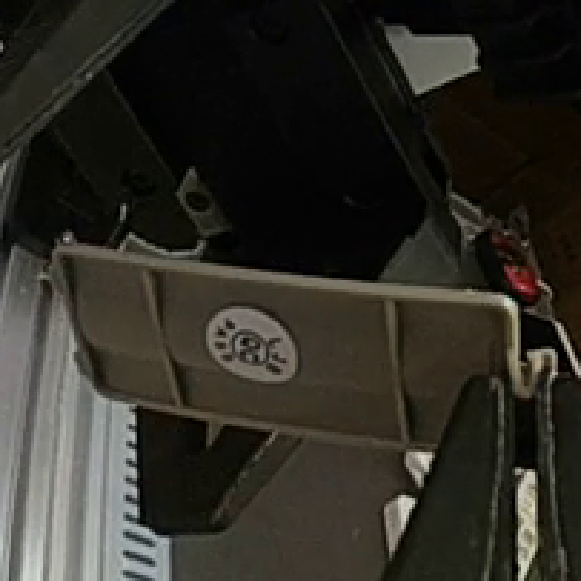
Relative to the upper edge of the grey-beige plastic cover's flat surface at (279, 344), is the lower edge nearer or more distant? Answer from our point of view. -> more distant
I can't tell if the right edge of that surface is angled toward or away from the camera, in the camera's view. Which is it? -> toward the camera
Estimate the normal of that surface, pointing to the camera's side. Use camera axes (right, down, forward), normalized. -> [-0.31, 0.56, -0.77]
